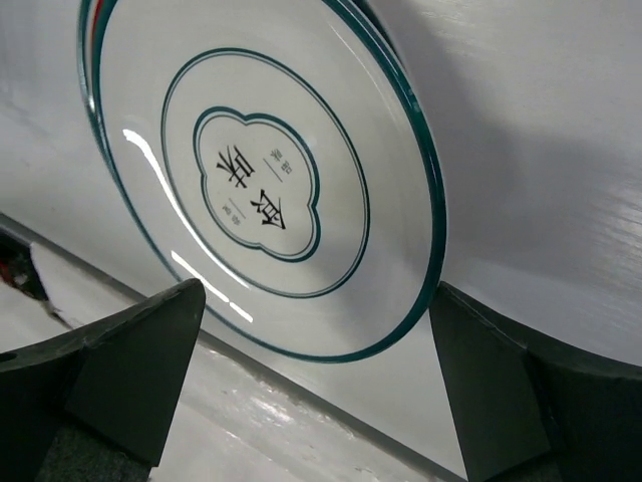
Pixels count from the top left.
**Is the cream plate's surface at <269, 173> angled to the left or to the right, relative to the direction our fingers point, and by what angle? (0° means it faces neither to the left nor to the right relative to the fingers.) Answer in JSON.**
{"direction": "left", "degrees": 27}

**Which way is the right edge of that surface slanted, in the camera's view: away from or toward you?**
Toward.

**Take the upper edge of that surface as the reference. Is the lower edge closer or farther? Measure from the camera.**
Farther.

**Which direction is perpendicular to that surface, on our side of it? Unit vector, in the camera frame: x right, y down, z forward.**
[-0.46, 0.53, -0.71]

